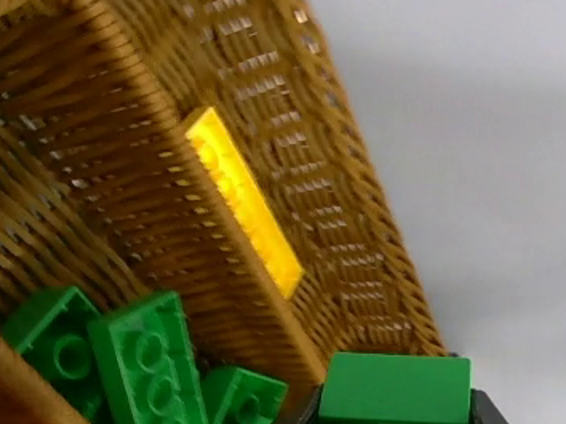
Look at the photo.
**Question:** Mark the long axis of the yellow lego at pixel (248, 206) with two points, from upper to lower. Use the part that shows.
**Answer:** (195, 113) and (297, 292)

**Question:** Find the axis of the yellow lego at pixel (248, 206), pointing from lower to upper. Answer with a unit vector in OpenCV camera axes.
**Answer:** x=-0.40, y=-0.78, z=-0.48

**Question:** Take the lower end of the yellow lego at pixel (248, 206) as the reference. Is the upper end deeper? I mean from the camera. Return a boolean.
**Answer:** False

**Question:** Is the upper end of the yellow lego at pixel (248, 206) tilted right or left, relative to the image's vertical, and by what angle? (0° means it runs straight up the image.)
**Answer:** Left by 30 degrees.

